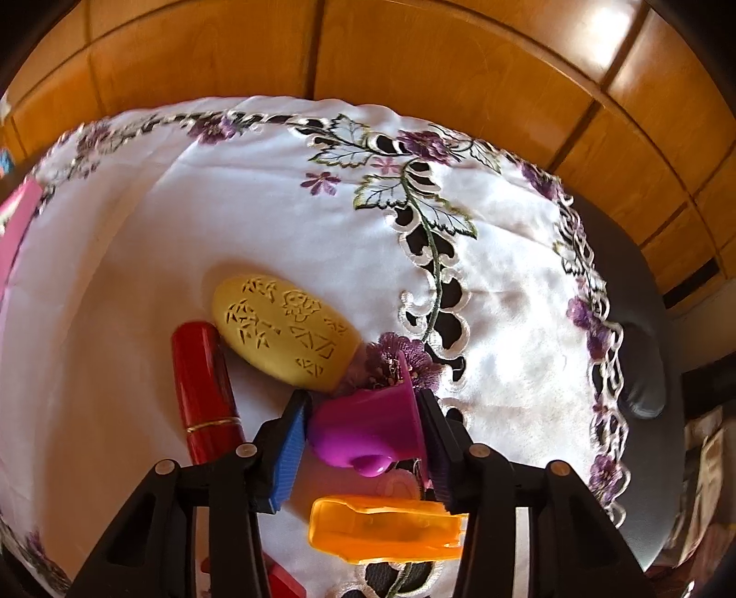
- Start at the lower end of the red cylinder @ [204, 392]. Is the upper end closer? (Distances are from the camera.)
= nope
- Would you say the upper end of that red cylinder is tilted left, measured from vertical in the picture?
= yep
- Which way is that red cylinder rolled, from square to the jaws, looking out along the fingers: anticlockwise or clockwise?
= anticlockwise
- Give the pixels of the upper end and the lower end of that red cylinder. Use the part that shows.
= [194, 321] and [220, 461]
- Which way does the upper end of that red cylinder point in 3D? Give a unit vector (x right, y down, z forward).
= (-0.35, -0.84, 0.42)
